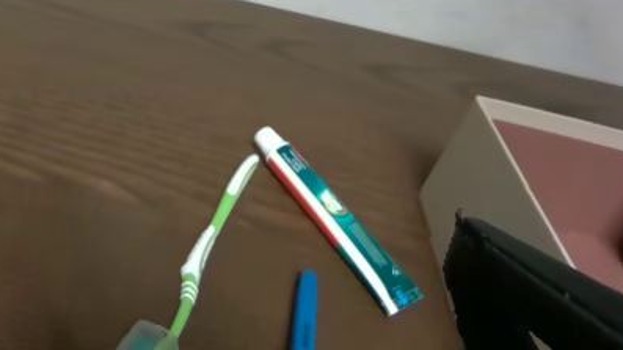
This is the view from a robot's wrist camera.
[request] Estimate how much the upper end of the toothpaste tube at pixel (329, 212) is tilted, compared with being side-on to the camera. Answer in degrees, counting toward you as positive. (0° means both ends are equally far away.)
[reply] -19
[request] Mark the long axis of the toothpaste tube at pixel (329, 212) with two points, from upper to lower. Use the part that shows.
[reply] (260, 130) and (409, 307)
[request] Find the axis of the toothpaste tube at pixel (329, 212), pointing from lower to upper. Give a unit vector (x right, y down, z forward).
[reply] (-0.60, -0.70, 0.37)
